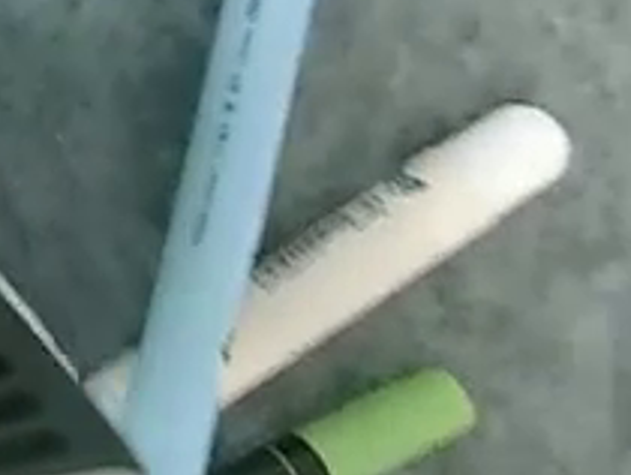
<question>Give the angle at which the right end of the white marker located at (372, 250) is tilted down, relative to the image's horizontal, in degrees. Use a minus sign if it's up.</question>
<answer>-37</answer>
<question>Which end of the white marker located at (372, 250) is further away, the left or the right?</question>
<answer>Right</answer>
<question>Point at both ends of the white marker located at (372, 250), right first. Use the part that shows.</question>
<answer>(552, 116) and (201, 376)</answer>
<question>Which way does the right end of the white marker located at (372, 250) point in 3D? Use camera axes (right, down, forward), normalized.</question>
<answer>(0.76, -0.61, 0.24)</answer>
